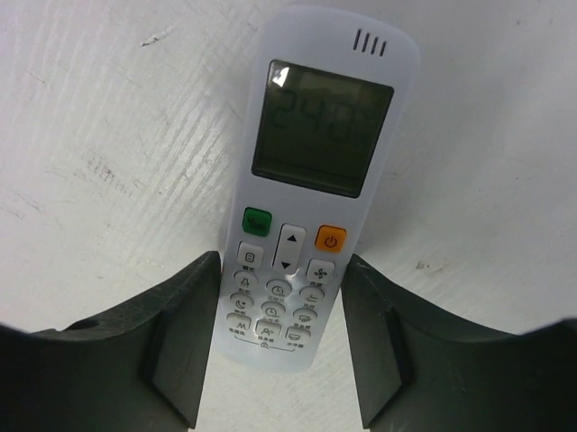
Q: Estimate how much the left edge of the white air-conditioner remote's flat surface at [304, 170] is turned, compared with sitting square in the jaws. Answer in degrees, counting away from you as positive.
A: 5
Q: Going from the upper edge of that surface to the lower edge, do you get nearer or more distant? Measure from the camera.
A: More distant.
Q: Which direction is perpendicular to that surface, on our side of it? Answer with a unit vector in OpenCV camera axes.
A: (-0.08, 0.45, -0.89)
